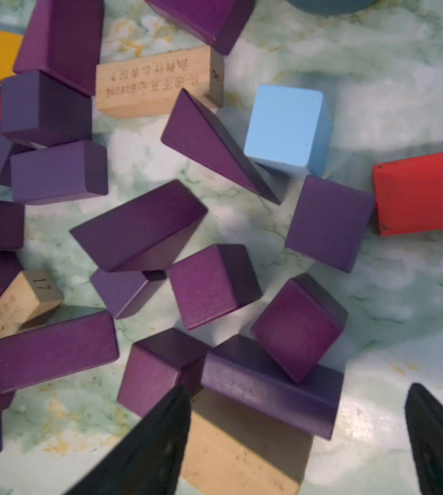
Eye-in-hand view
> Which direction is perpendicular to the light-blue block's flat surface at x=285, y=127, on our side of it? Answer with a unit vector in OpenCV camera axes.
[-0.44, 0.03, -0.90]
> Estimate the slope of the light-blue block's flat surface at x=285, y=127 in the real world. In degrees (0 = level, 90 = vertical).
3°
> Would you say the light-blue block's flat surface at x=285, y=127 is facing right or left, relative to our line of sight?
Left
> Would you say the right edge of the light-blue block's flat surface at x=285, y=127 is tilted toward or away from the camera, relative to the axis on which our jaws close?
Toward the camera
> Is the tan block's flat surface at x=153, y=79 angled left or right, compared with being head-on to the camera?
Left
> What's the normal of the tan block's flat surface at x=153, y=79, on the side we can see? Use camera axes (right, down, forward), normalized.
[-0.45, 0.04, -0.89]
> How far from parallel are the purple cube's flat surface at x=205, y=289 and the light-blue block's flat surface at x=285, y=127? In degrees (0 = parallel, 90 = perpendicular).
3°
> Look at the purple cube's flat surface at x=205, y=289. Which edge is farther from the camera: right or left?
The left edge
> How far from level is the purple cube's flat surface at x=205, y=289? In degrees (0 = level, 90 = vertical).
1°
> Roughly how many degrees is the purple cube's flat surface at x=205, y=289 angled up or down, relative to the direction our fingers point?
Up by 28°
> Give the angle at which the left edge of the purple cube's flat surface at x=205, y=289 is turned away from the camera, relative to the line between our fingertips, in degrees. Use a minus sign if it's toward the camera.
12
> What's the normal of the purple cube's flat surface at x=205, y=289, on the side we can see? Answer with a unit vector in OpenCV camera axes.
[-0.44, -0.01, -0.90]
